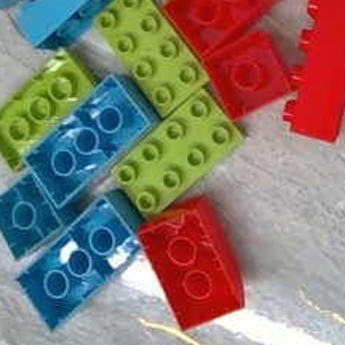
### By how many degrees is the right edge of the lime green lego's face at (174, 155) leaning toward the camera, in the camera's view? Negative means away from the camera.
17

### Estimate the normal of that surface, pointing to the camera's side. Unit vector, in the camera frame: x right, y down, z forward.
[-0.29, 0.15, -0.94]

